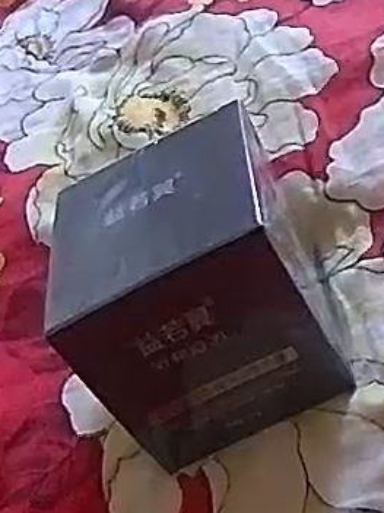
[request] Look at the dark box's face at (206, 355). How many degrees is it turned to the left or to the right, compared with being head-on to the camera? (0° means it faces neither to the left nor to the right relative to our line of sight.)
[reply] 6 degrees to the right
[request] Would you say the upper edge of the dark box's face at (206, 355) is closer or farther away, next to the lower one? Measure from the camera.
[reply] Closer
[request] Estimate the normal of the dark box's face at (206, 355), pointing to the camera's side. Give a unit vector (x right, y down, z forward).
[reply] [0.05, 0.56, -0.82]
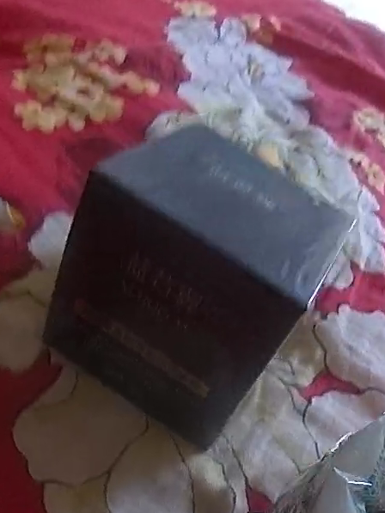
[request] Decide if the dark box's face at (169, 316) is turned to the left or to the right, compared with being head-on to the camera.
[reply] To the left
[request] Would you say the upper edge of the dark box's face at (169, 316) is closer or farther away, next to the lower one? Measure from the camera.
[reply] Closer
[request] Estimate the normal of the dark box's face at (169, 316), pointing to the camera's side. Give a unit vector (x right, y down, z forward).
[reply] [-0.39, 0.45, -0.80]
